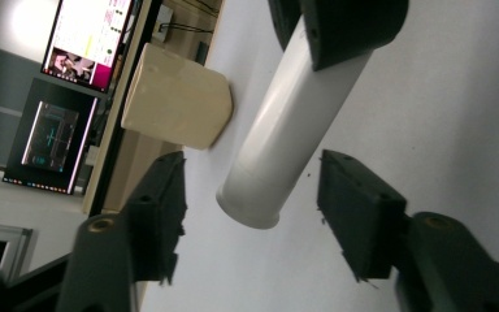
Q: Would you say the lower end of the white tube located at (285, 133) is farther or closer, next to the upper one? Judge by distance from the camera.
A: Farther
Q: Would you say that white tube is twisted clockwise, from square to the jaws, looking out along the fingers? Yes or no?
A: Yes
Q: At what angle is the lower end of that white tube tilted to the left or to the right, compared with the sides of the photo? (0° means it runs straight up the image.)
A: 26° left
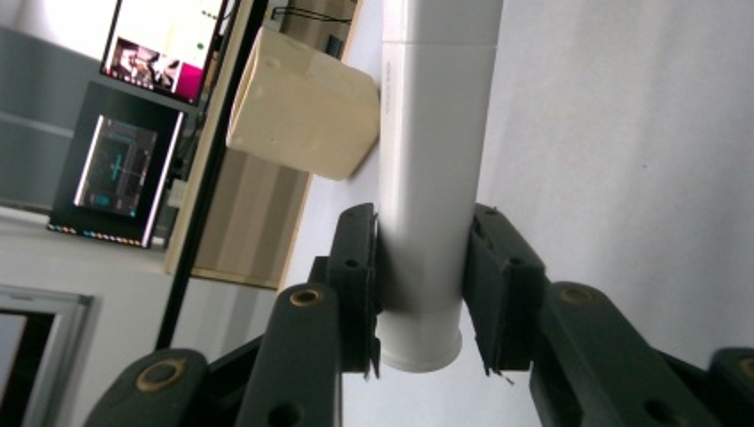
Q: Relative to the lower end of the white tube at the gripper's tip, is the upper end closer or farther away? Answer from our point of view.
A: Closer
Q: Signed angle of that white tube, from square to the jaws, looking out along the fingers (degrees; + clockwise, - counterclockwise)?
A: 1
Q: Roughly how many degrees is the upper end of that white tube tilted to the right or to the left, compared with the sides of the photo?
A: 3° right
